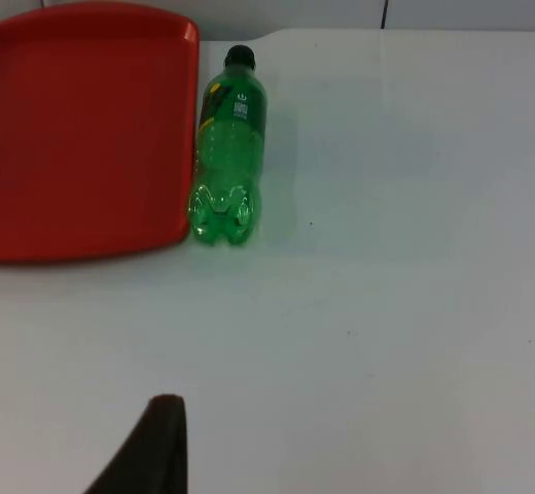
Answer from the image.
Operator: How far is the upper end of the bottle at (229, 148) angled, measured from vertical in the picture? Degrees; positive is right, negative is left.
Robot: 5
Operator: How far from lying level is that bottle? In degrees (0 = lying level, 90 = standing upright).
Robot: 6 degrees.
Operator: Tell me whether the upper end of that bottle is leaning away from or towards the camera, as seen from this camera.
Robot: Away from the camera.
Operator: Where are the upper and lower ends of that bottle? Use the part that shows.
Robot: (238, 45) and (220, 244)
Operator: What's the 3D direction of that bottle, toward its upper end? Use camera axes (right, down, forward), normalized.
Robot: (0.03, -0.81, 0.58)
